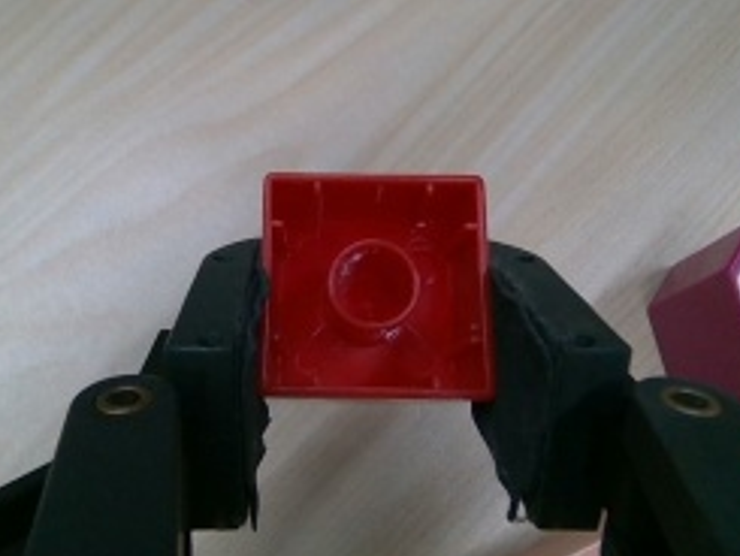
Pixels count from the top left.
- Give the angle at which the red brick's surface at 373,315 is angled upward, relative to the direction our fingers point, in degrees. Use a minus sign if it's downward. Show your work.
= Normal (right, down, forward): x=0.09, y=-0.27, z=-0.96
Fingers: x=-0.08, y=-0.32, z=0.94
Result: 35
